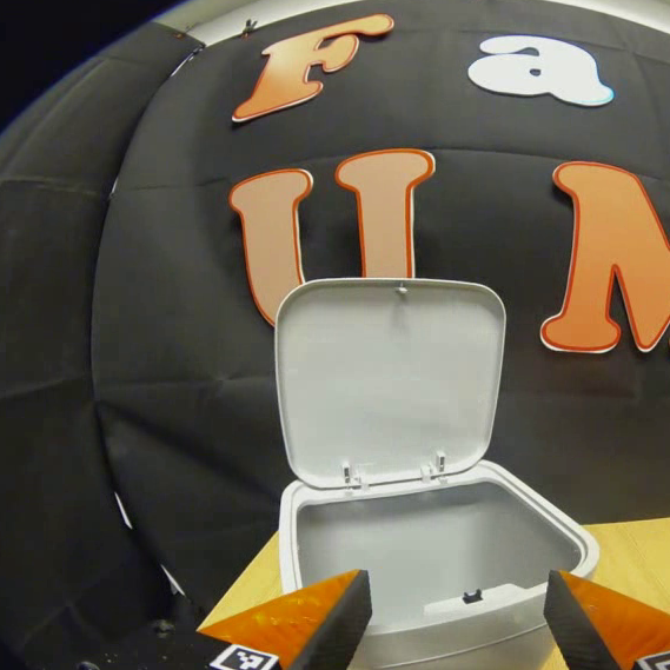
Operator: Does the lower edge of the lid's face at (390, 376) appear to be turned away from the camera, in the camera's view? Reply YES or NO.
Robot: YES
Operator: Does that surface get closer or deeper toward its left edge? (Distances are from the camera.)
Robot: Closer
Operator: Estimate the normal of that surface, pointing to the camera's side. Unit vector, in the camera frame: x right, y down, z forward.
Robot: [0.13, 0.18, -0.97]
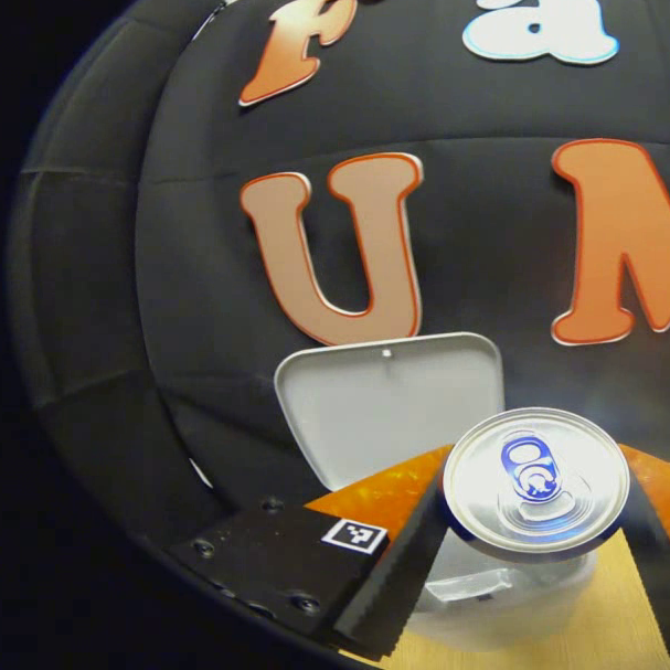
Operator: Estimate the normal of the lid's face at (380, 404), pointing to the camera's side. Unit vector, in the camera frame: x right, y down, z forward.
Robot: [0.01, 0.37, -0.93]
